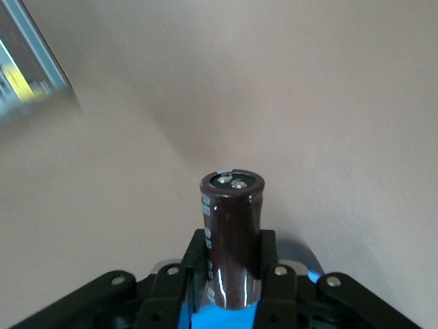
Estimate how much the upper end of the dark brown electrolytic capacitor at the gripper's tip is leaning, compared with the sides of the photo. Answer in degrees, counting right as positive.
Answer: 1
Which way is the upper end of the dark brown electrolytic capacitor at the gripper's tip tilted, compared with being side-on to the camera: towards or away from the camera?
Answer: Towards
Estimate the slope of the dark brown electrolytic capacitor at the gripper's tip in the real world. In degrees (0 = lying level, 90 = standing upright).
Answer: 4°
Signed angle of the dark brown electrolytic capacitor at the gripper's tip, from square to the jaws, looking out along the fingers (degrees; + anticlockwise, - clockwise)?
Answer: -3
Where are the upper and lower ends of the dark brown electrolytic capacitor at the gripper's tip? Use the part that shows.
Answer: [234, 170] and [231, 309]
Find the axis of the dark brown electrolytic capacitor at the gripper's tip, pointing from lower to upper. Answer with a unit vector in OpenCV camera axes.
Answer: [0.01, -0.95, -0.33]
